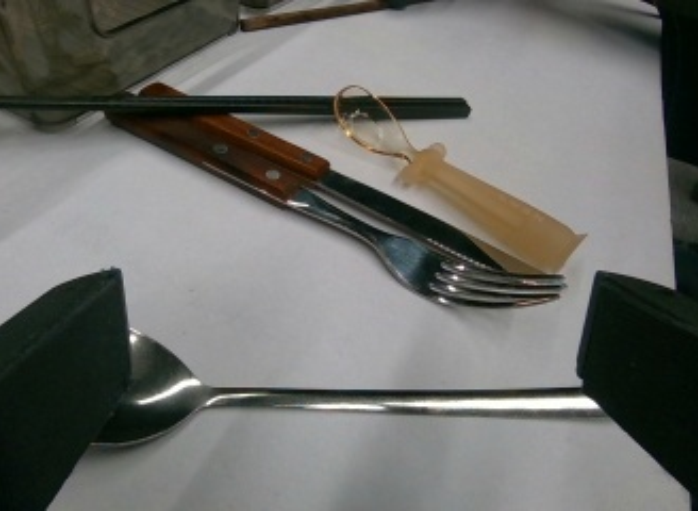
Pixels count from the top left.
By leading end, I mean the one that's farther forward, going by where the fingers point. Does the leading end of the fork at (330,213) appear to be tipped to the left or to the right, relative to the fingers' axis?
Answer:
to the left
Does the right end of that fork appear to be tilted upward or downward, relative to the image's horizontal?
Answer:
downward
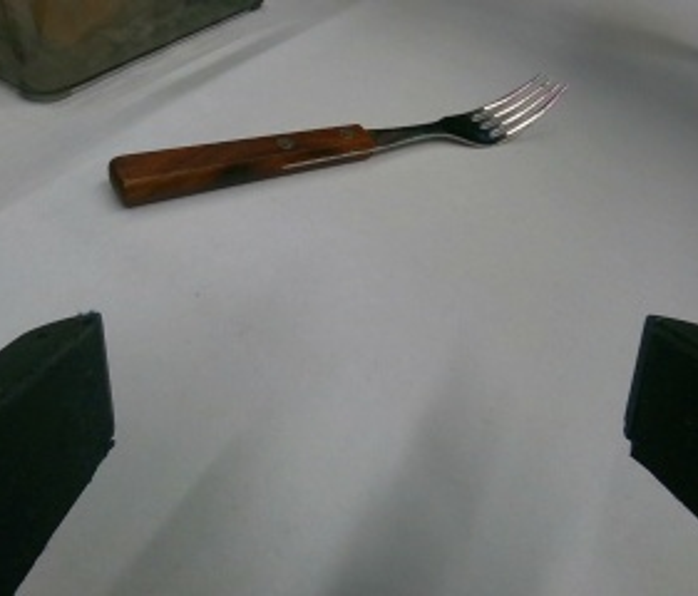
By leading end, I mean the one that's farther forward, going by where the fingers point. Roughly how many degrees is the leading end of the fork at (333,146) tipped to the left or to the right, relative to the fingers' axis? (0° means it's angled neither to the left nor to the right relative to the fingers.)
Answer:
57° to the right
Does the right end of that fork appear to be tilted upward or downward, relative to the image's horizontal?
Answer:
upward
